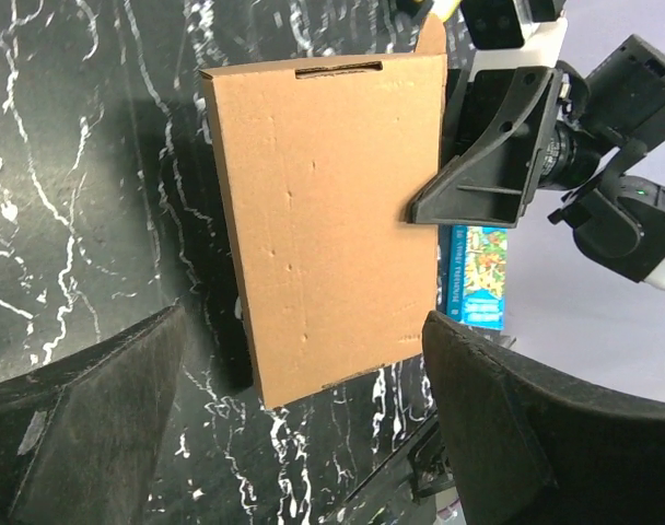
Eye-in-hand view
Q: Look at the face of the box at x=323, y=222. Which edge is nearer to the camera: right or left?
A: Left
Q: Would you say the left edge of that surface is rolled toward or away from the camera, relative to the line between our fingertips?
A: Toward
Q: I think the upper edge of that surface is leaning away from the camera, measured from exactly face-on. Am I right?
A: No
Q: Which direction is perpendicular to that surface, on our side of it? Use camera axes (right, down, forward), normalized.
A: x=0.45, y=0.33, z=-0.83
